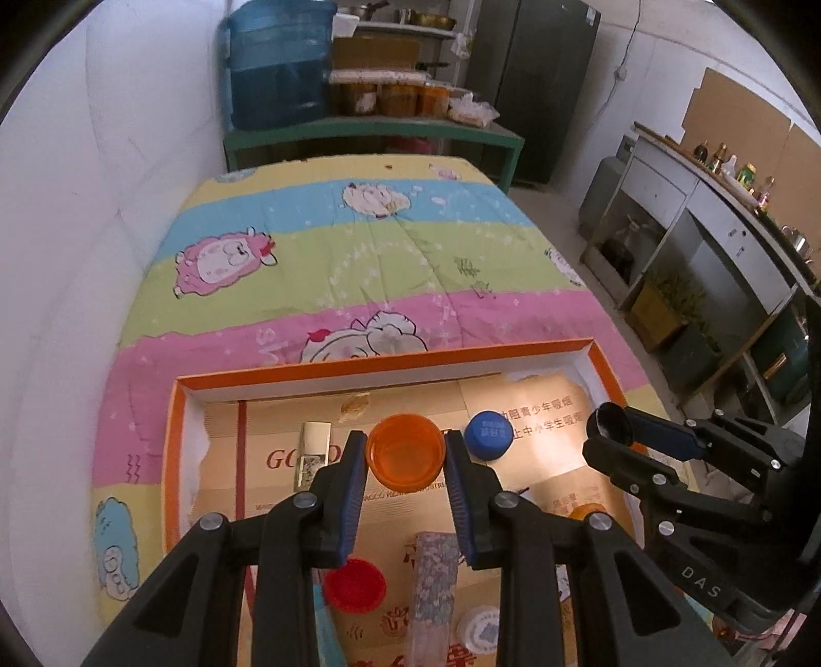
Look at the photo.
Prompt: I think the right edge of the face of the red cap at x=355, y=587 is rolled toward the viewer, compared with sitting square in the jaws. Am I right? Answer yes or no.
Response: no

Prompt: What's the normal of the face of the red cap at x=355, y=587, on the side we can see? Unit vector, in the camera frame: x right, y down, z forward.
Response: (0.19, -0.47, -0.86)

